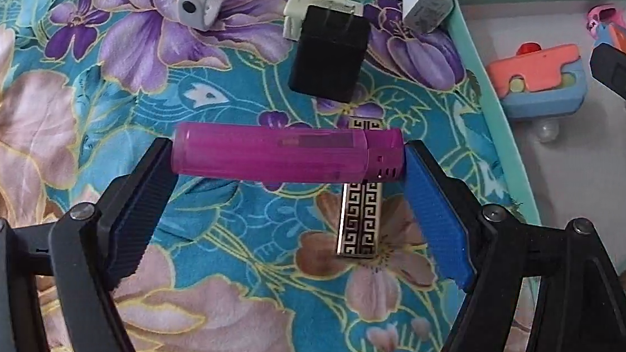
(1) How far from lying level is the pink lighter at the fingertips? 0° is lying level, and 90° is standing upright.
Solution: 3°.
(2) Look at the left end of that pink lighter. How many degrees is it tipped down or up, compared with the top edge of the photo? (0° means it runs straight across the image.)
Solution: 3° up.
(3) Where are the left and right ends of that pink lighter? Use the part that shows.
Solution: x=172, y=146 and x=403, y=158
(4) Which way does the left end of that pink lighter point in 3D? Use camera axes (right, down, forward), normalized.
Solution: [-0.99, -0.04, -0.09]
